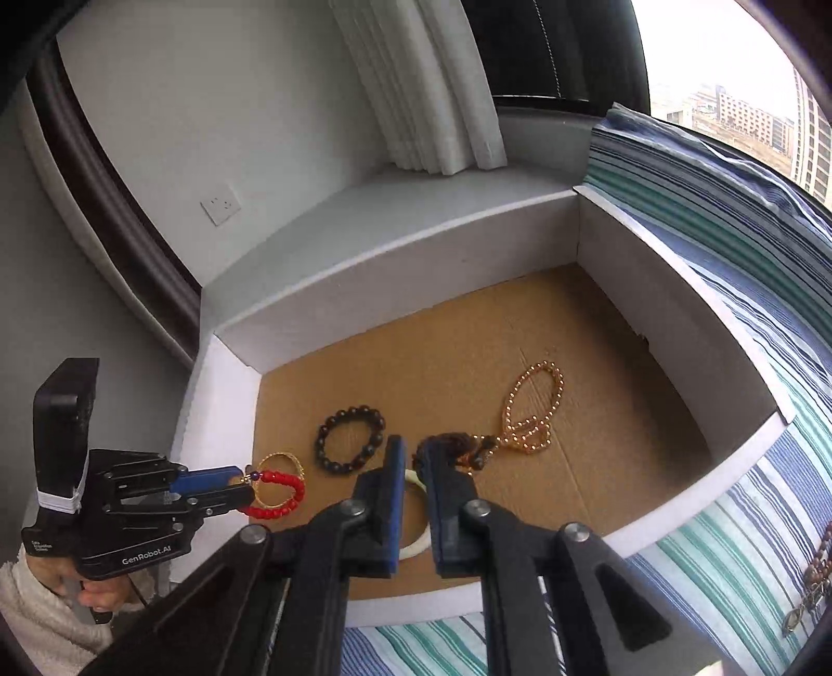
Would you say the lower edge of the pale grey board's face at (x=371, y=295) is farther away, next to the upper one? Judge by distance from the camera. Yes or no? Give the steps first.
Normal (right, down, forward): [0.19, 0.72, -0.66]
Result: yes
